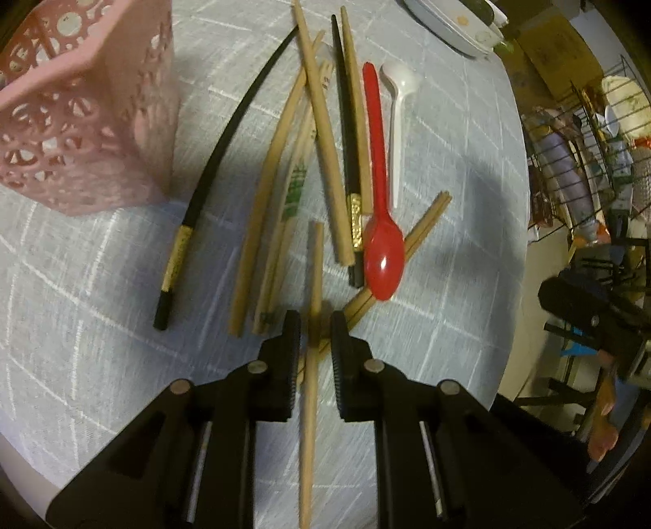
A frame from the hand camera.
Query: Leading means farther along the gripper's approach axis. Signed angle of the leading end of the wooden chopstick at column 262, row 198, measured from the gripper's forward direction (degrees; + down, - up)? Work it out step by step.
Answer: Ends: upper column 305, row 66; lower column 232, row 335
Axis, lower to upper (right, down, forward): x=0.18, y=-0.98, z=0.12
Fingers: x=-0.05, y=-0.29, z=0.95
Result: -67
